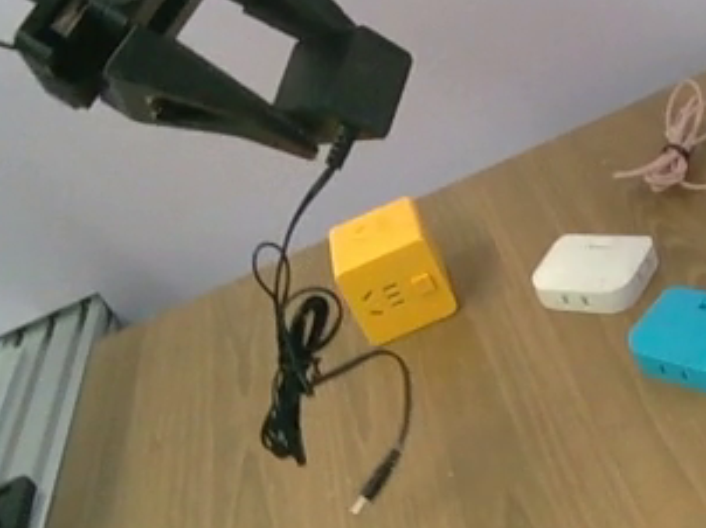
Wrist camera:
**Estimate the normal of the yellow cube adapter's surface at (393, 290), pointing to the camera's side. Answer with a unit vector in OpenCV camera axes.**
x=0.03, y=0.51, z=-0.86

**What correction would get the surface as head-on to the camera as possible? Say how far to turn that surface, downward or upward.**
turn it up by 32°

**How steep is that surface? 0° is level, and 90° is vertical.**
90°

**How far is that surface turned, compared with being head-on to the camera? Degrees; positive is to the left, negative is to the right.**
-4

